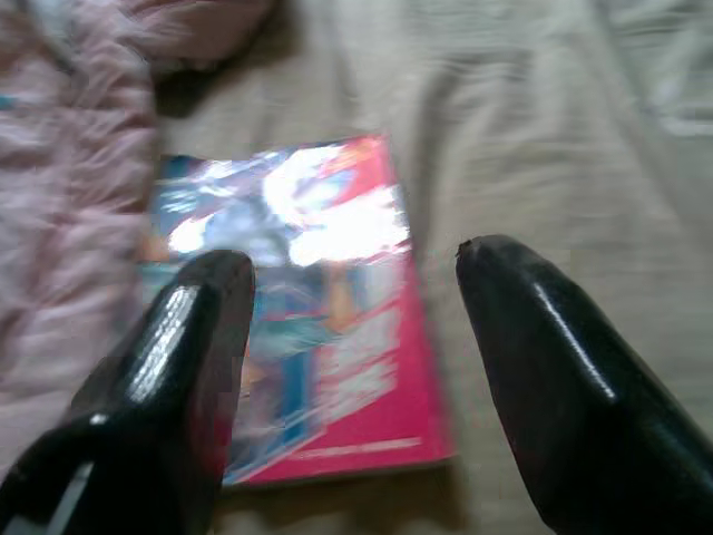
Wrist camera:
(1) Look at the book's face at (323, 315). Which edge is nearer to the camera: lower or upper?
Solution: the lower edge
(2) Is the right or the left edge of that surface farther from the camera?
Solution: the left edge
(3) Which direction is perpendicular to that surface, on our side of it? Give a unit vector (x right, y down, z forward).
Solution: x=-0.11, y=-0.61, z=-0.79
